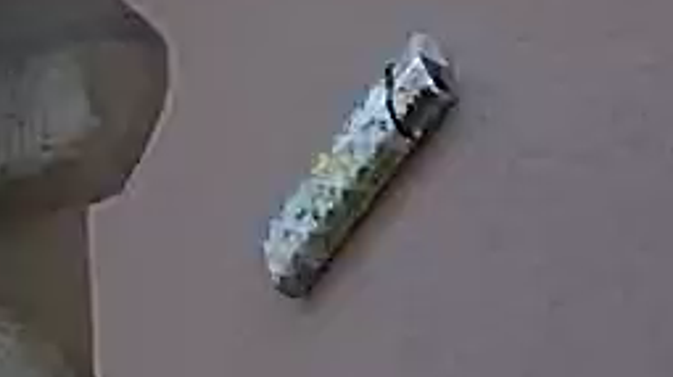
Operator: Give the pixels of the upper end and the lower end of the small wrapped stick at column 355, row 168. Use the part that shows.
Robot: column 444, row 53 and column 271, row 284
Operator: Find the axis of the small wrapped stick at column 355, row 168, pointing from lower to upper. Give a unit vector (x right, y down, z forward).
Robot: (0.57, -0.67, -0.48)
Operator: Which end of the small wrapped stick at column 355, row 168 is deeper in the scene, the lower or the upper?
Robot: the lower end
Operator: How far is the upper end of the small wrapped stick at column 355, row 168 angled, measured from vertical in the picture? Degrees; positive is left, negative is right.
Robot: -37
